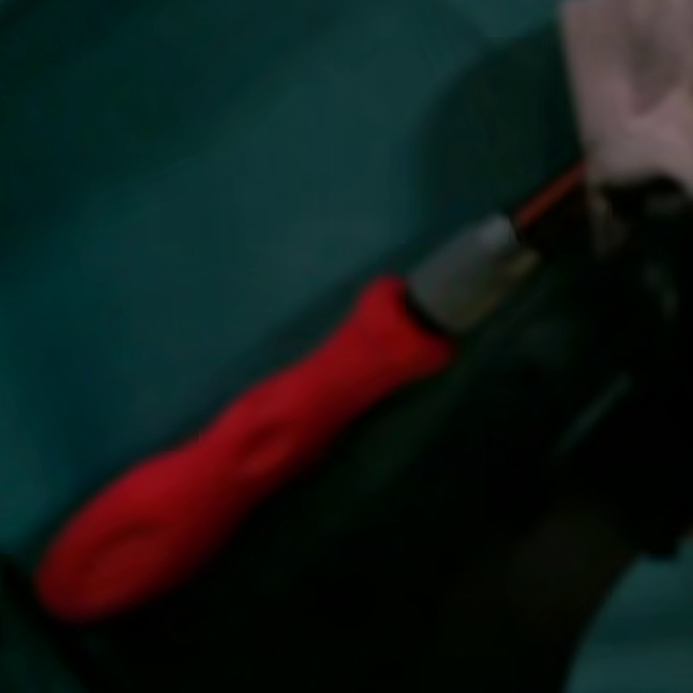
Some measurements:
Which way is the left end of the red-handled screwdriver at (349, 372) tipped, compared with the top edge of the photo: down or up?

down

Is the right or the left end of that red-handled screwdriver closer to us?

right

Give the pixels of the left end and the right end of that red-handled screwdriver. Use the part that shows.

(48, 611) and (588, 184)

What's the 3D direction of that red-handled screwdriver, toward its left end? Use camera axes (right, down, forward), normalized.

x=-0.68, y=0.59, z=0.44

